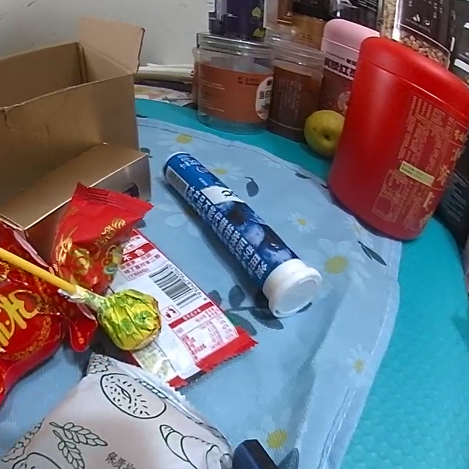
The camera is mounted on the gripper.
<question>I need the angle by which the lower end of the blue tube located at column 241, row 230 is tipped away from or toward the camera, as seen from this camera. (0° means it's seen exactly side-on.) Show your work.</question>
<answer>Ends: lower column 306, row 309; upper column 168, row 158
Axis, upper to lower (right, down, forward): (0.52, 0.59, -0.62)
Result: 42 degrees toward.</answer>
